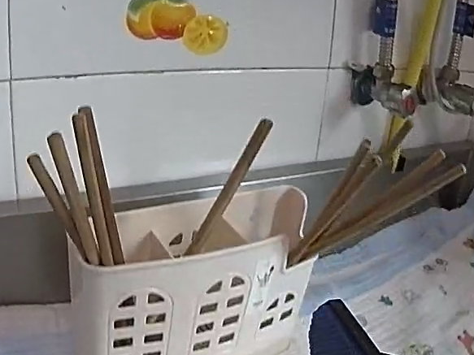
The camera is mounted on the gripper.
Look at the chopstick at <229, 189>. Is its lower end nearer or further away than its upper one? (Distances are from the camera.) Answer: Further away.
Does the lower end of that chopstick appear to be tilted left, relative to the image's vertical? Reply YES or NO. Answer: YES
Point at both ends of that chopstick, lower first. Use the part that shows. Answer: <188, 258> and <268, 118>
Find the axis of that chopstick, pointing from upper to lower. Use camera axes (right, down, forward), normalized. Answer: [-0.49, 0.84, 0.24]
